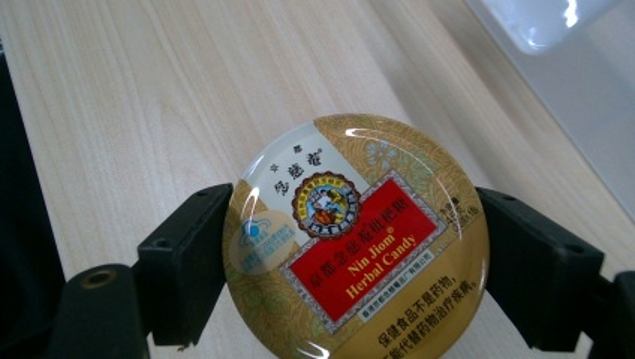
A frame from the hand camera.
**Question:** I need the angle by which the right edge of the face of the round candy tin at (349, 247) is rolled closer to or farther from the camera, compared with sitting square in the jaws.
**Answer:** 2° closer

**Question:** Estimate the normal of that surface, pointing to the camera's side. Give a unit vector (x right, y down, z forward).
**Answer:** x=-0.02, y=-0.22, z=-0.98

